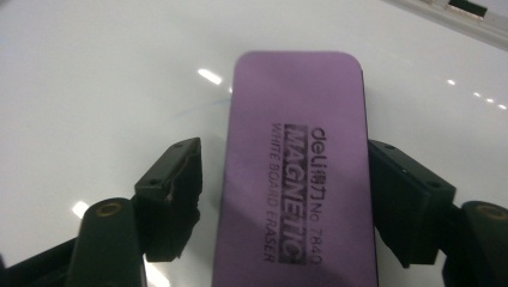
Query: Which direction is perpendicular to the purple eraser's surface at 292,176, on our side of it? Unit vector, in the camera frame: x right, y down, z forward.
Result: (-0.08, -0.30, -0.95)
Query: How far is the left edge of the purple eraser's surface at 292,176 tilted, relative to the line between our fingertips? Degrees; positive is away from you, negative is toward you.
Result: 5
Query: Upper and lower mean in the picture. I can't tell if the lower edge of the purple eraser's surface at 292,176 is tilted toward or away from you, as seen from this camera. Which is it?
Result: toward me
